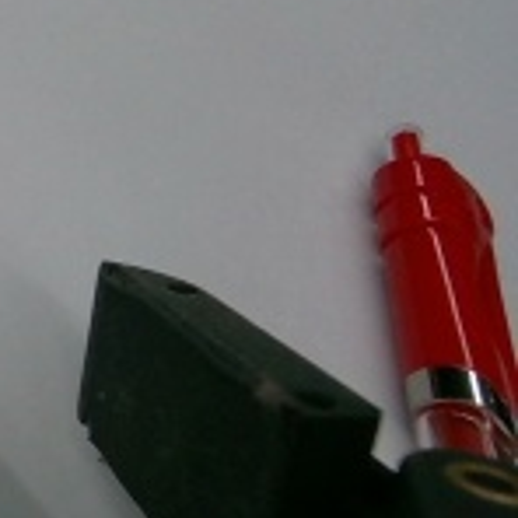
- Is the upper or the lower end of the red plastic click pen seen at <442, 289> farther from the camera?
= Upper
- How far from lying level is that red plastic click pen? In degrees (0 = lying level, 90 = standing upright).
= 0 degrees
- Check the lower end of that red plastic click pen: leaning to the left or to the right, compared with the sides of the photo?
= Right
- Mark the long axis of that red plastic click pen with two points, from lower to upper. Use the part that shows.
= <473, 458> and <413, 128>
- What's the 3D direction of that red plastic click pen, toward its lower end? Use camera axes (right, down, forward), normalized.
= x=0.02, y=0.80, z=-0.59
